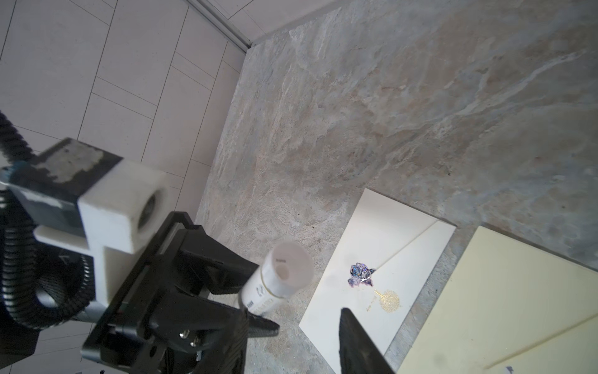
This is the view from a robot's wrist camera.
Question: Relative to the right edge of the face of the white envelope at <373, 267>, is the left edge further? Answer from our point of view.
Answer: yes

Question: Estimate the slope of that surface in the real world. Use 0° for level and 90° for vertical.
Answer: 1 degree

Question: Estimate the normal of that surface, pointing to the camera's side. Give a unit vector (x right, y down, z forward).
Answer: [-0.63, -0.24, -0.73]

